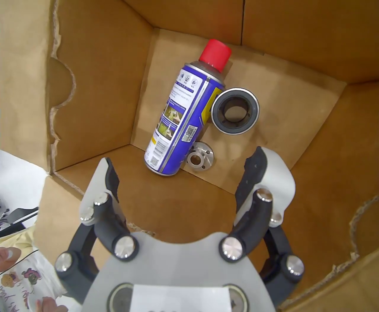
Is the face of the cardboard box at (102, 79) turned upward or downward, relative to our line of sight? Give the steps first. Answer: Normal (right, down, forward): x=0.89, y=0.42, z=-0.19
Result: Down
